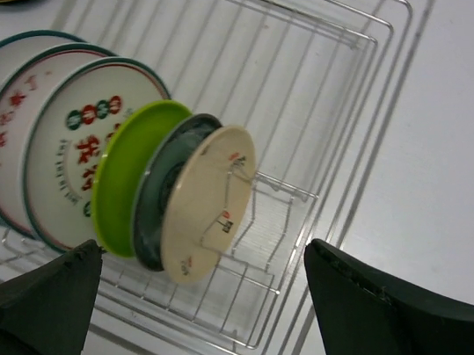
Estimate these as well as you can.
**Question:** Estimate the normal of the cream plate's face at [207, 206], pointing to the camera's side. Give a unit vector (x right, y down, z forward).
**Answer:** x=0.87, y=0.26, z=-0.42

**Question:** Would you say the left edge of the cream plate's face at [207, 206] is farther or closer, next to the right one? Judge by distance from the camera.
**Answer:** Closer

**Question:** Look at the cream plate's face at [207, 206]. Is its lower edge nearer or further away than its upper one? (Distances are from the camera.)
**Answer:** Further away

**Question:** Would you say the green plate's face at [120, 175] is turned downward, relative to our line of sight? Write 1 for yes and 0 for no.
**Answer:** 1

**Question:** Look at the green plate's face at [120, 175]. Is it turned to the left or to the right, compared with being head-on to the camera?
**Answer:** To the right

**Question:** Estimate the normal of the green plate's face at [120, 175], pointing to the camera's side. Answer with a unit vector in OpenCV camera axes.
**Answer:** x=0.87, y=0.23, z=-0.44

